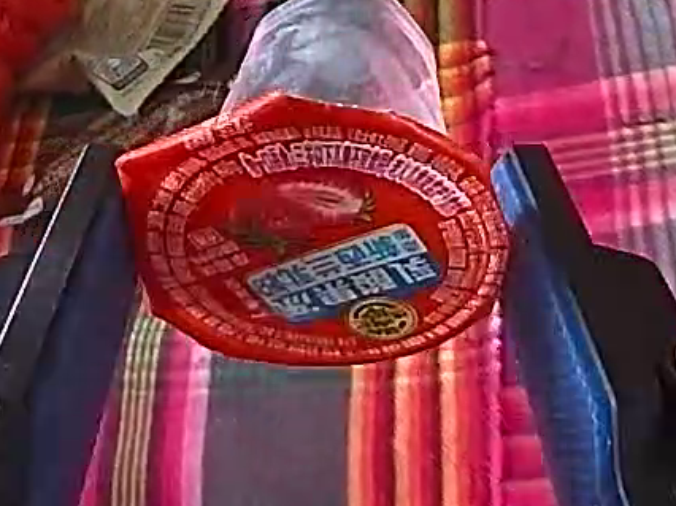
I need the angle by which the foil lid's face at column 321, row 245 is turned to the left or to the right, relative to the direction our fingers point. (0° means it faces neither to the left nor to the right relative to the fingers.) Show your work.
Normal (right, down, forward): [-0.05, 0.65, -0.76]
Fingers: [-0.03, -0.55, 0.83]
Result: to the left by 4°
